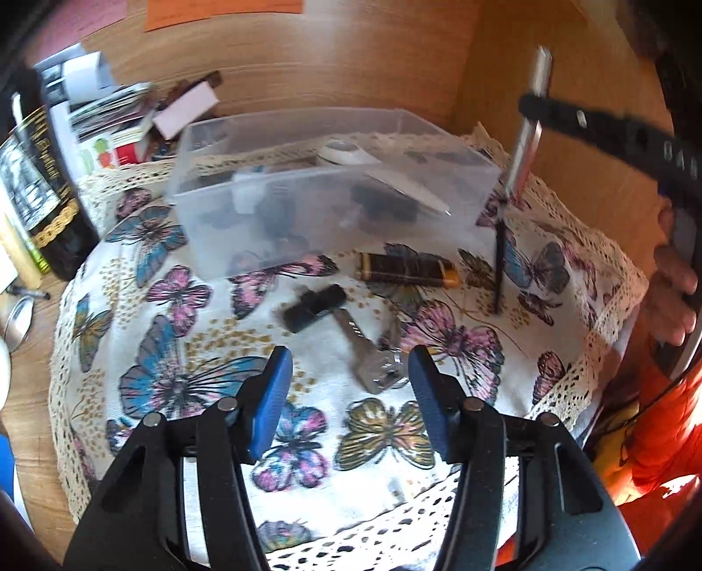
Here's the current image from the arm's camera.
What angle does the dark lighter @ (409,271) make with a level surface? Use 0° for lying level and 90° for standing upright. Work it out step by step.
Ends: right (461,275); left (357,266)
Axis, left to right (right, down, forward): (0.99, 0.07, 0.14)
Up: (0.14, -0.63, -0.77)
Result: 1 degree
